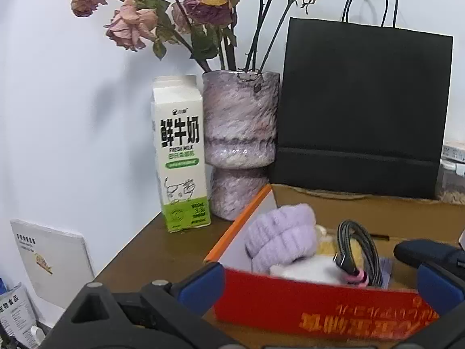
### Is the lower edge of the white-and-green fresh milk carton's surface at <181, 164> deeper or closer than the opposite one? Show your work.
Normal (right, down, forward): (0.35, 0.25, -0.90)
Result: Deeper.

